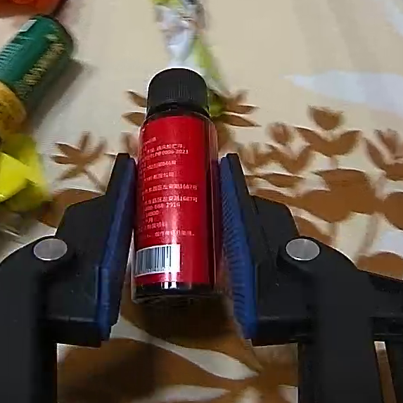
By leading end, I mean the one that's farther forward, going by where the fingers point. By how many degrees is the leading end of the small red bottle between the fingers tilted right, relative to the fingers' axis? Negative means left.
0

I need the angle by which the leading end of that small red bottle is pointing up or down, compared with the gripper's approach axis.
31° up

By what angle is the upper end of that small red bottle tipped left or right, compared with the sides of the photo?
0°

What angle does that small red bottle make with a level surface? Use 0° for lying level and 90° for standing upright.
1°

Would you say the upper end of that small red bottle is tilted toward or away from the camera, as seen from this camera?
away

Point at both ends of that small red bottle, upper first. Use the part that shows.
(177, 68) and (177, 302)

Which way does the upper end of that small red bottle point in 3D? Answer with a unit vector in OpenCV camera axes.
[-0.03, -0.90, 0.42]

